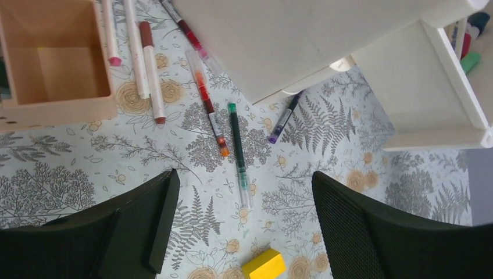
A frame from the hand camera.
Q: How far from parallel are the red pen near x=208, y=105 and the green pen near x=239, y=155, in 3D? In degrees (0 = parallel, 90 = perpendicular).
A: 11°.
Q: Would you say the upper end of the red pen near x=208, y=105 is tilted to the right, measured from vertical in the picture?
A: No.
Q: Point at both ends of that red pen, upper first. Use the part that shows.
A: x=190, y=50 and x=226, y=156
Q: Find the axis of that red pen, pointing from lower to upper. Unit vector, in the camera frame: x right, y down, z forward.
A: x=-0.32, y=-0.95, z=-0.05
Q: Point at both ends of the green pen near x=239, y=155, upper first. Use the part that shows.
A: x=231, y=102 and x=248, y=209
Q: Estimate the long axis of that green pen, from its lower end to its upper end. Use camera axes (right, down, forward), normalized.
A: x=-0.15, y=-0.99, z=0.04
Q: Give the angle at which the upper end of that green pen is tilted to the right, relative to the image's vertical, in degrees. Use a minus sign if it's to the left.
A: -9
